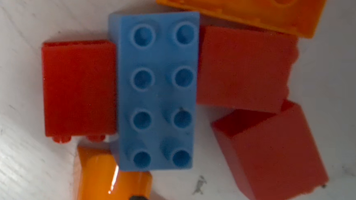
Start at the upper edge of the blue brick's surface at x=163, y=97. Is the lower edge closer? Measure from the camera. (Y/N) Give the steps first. Normal (right, down, forward): (0.38, 0.30, -0.87)
Result: N
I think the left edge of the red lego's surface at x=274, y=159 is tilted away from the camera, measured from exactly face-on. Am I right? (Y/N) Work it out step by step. Normal (right, down, forward): (0.39, 0.29, -0.87)
Result: N
